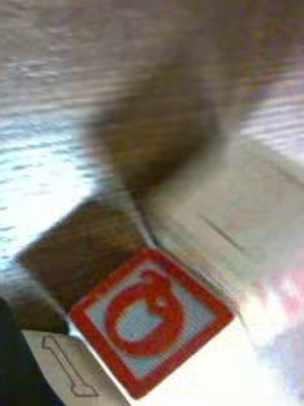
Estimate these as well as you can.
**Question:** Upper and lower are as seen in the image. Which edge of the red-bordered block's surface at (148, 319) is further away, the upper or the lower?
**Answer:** The upper edge

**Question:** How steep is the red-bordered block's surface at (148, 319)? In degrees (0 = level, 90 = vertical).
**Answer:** 78°

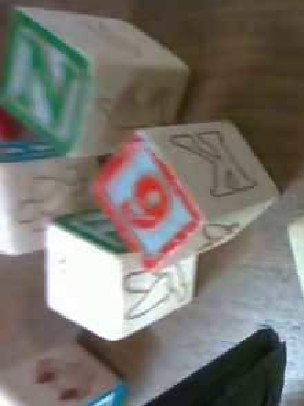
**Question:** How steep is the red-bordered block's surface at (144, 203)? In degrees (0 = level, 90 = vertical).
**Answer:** 1°

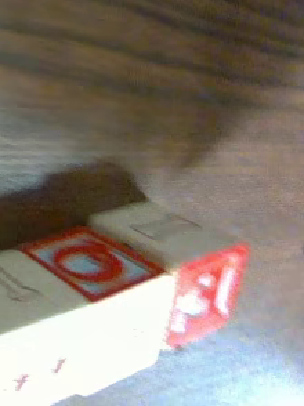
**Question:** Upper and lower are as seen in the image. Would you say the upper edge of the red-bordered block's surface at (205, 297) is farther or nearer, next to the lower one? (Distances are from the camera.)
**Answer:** Nearer

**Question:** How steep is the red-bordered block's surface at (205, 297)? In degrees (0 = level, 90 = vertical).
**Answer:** 1°

